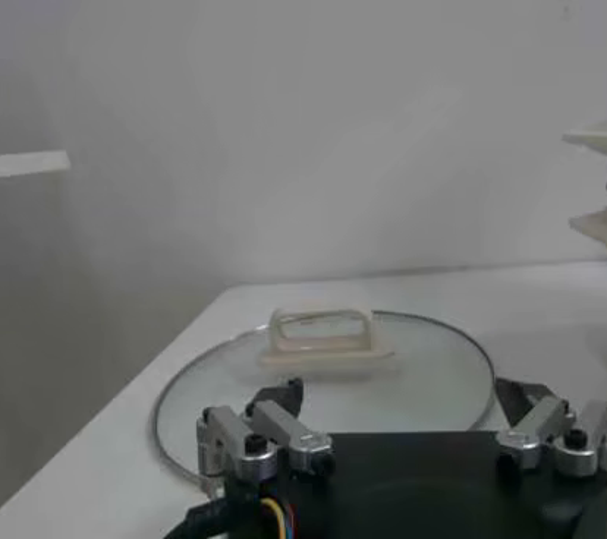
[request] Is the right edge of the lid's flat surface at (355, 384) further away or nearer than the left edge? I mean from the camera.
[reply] nearer
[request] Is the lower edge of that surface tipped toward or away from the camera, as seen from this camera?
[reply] toward
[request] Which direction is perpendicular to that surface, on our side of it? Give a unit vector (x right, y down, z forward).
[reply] [-0.14, -0.96, -0.26]
